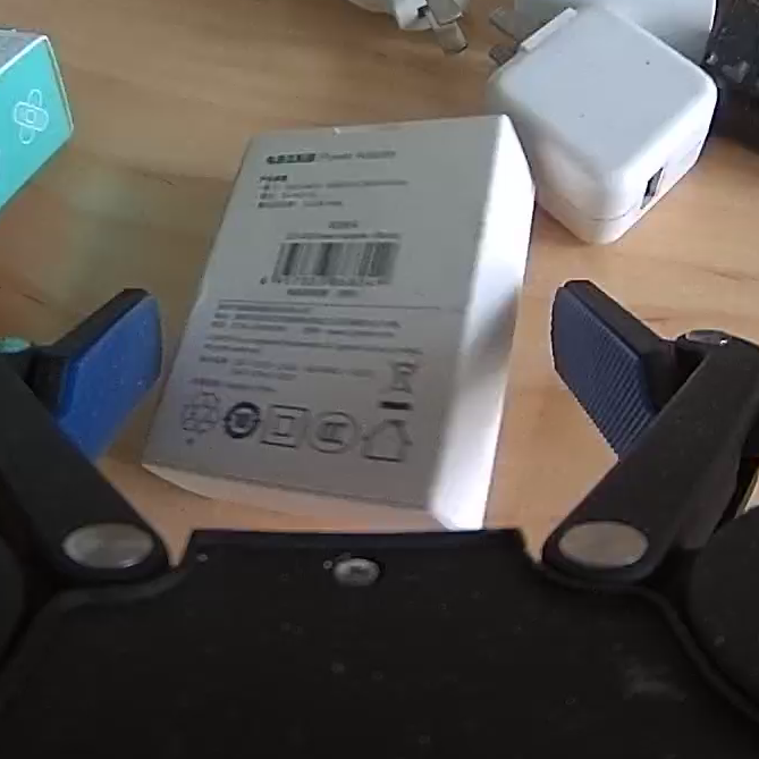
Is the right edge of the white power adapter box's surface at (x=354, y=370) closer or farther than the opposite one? closer
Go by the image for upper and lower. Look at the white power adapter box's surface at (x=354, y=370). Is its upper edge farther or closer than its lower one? farther
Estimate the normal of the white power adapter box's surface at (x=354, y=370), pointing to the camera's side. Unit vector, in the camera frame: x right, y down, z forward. (-0.23, -0.34, -0.91)
